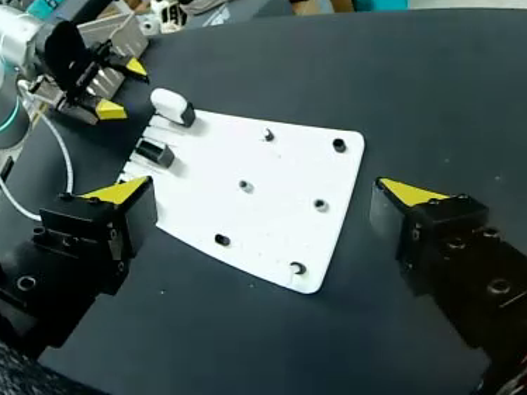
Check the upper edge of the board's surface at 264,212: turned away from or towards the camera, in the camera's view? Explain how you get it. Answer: Normal (right, down, forward): (-0.39, -0.31, -0.87)
Result: Away from the camera
